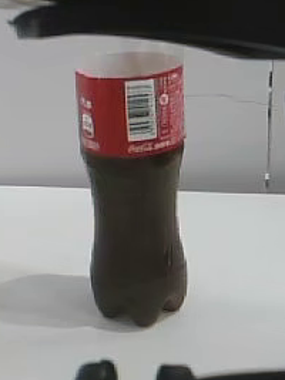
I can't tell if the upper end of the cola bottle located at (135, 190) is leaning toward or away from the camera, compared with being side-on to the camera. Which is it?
Toward.
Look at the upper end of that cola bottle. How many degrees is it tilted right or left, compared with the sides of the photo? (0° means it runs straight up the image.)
3° left.
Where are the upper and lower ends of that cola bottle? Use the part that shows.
(128, 52) and (141, 325)
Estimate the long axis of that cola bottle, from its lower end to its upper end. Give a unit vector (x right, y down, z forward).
(-0.04, -0.92, -0.39)
